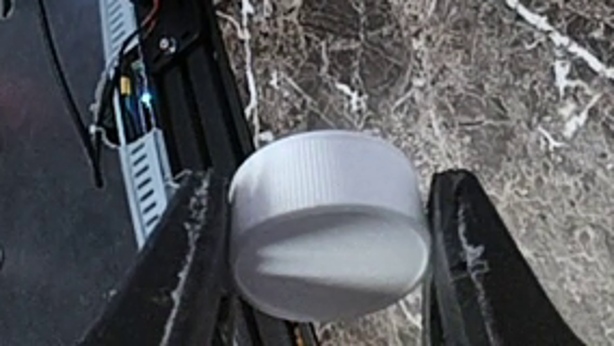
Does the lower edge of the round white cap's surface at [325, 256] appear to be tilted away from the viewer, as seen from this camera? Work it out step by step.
Normal (right, down, forward): (0.03, 0.67, -0.75)
Result: Yes
